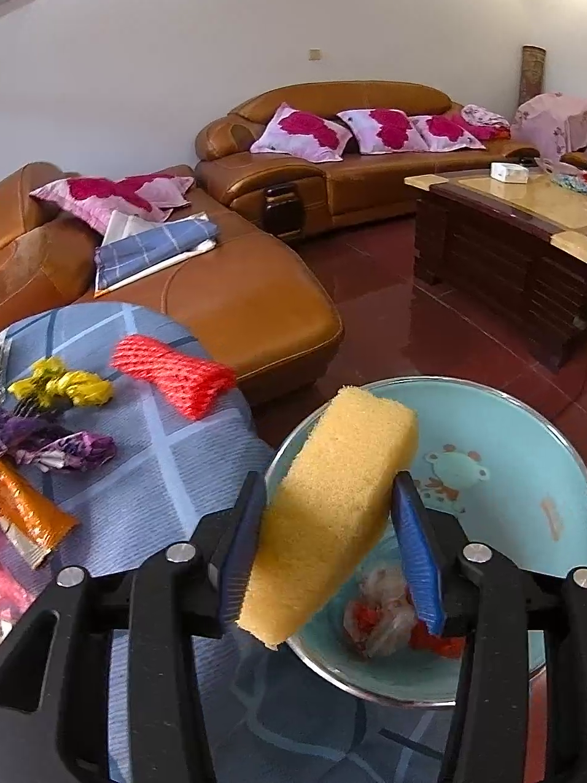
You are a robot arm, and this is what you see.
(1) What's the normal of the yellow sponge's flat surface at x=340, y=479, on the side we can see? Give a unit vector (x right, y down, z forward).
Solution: x=-0.21, y=-0.44, z=-0.87
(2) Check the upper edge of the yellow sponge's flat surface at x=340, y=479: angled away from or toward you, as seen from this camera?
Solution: away
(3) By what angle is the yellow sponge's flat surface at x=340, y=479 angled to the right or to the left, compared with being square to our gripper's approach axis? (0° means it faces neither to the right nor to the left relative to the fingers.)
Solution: left by 11 degrees
